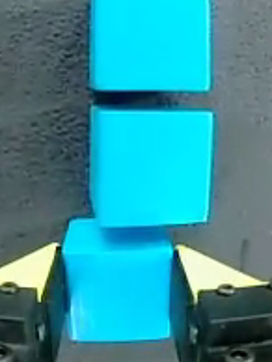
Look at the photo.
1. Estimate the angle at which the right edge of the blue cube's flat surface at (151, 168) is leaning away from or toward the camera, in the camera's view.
away by 12°
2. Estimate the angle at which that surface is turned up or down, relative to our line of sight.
down by 12°
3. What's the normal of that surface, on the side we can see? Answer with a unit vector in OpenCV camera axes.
(0.16, 0.23, -0.96)
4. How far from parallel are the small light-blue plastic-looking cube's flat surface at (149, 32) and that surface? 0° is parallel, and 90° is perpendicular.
0°
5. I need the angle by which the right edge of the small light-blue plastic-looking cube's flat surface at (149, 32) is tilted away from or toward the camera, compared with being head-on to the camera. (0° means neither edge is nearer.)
away by 11°
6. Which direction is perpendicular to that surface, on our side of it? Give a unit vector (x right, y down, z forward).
(0.16, 0.23, -0.96)
